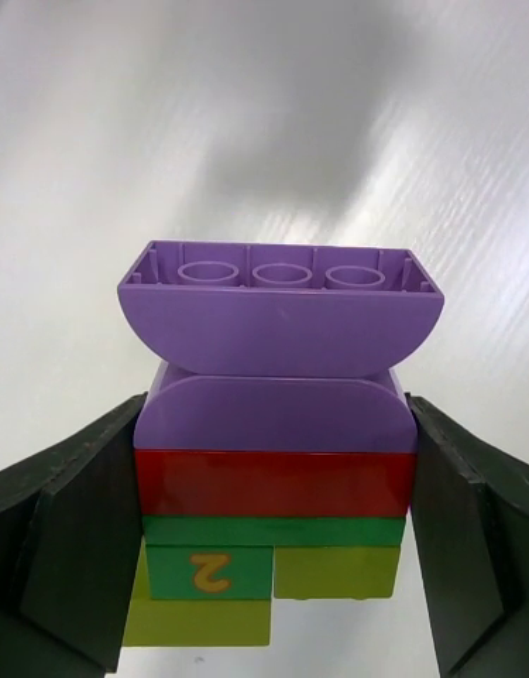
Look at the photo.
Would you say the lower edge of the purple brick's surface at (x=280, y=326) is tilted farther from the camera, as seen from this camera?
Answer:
yep
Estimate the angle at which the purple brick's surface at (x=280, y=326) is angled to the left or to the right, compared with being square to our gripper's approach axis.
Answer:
right by 2 degrees
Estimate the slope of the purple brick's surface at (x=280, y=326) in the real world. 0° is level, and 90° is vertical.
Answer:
21 degrees
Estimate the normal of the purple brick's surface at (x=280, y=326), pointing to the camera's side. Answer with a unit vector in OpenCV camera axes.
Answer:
[-0.03, 0.43, -0.90]
